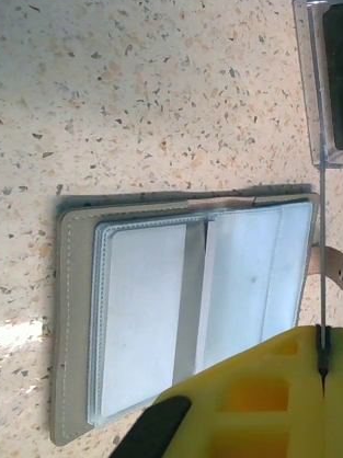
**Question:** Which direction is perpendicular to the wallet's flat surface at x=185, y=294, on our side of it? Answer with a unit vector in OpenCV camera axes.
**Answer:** [0.55, 0.27, -0.79]

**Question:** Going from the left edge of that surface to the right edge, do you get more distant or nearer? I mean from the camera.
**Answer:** more distant

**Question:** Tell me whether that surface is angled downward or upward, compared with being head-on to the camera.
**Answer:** down

